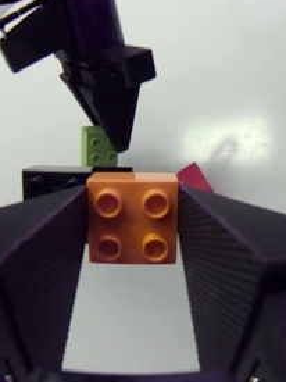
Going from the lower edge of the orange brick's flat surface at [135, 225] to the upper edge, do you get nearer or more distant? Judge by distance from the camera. Nearer
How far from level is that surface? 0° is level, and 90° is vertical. 44 deg
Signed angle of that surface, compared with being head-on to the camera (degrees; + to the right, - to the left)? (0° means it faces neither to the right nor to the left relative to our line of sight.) -2
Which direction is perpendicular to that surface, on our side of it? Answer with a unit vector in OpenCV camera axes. x=-0.01, y=0.23, z=-0.97
